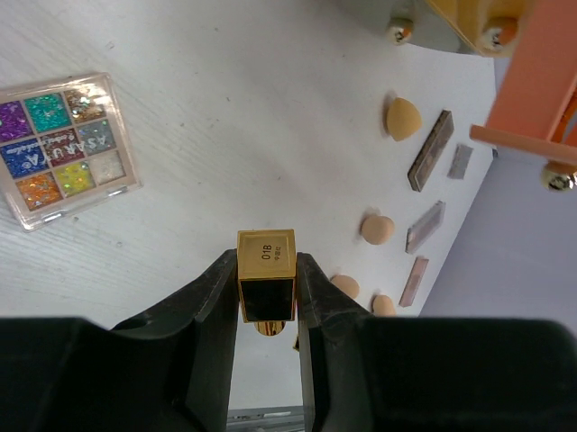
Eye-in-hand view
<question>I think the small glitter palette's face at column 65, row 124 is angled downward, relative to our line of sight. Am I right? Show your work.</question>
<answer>Normal (right, down, forward): x=0.74, y=0.33, z=-0.58
Result: Yes</answer>
